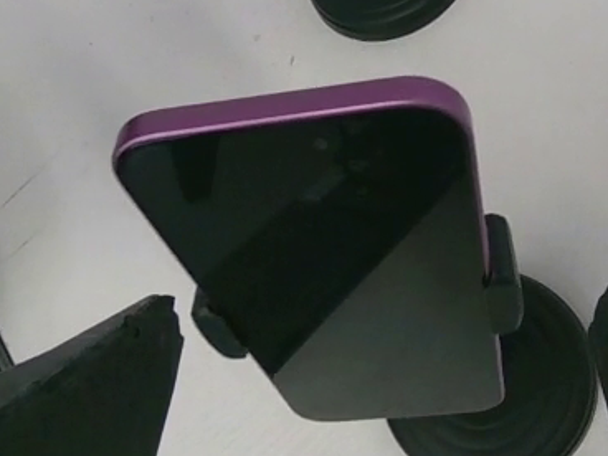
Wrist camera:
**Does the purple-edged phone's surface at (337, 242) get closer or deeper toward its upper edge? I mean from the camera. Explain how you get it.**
Normal (right, down, forward): [-0.05, 0.82, -0.57]
Result: closer

